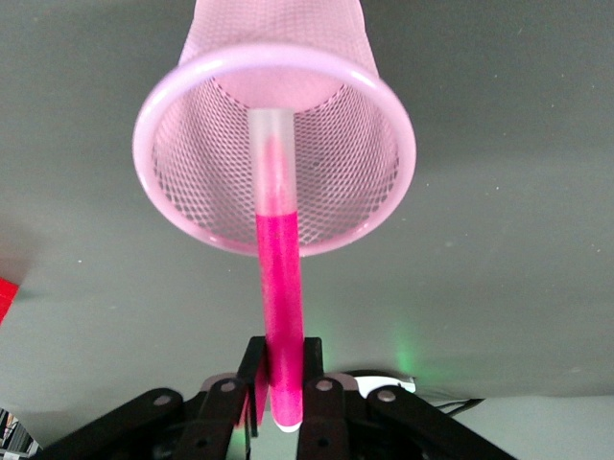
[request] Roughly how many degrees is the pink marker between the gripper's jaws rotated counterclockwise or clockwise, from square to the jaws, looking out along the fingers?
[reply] 1 degree CCW
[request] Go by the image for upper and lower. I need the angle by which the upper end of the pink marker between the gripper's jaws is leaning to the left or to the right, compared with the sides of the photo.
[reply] 4 degrees left
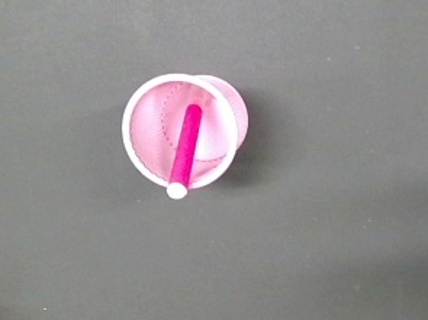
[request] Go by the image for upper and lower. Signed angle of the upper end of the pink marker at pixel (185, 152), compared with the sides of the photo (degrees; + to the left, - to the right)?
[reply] -12
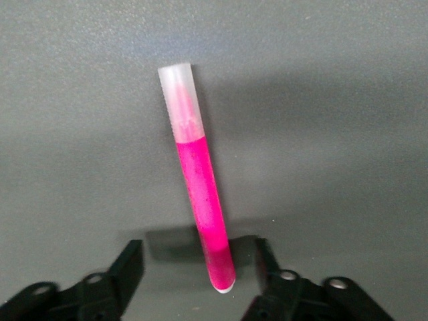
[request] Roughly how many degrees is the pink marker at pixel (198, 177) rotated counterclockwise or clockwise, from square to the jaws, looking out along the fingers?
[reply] 10 degrees CCW
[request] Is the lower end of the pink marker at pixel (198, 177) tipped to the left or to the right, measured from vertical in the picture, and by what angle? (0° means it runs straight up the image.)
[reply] 13 degrees right
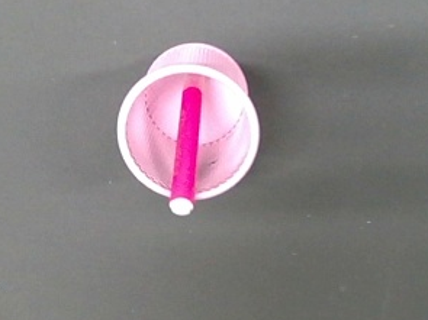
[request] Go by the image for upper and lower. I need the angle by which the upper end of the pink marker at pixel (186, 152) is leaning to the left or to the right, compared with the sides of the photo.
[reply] 6 degrees right
